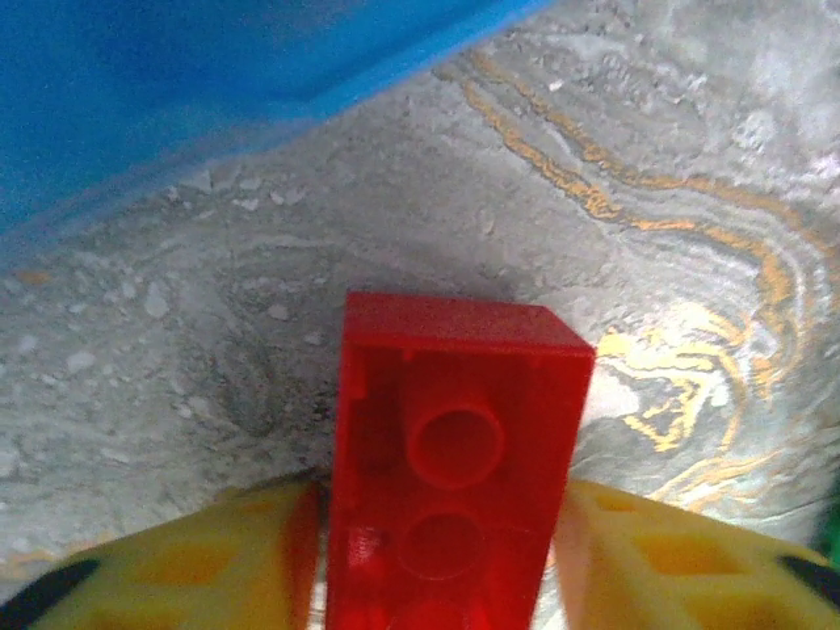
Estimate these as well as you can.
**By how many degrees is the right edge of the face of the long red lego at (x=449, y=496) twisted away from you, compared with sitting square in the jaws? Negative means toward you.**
5

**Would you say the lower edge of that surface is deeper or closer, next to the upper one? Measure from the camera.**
Deeper.

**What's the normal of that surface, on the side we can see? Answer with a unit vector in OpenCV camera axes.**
x=0.07, y=0.27, z=-0.96

